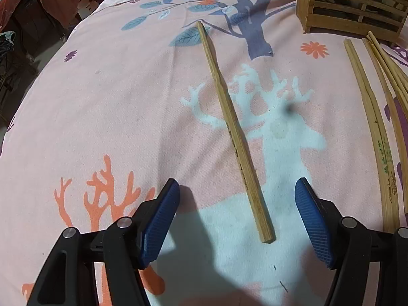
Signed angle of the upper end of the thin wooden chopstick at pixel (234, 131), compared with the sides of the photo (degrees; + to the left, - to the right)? 18
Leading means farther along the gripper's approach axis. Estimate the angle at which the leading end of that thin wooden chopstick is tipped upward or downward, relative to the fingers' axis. upward by 44°
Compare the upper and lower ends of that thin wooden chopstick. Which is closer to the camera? the lower end
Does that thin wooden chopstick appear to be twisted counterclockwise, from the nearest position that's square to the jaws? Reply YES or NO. YES
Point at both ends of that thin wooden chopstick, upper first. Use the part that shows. (199, 20) and (270, 242)
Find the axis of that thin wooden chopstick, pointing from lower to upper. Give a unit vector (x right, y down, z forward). [-0.20, -0.88, 0.44]
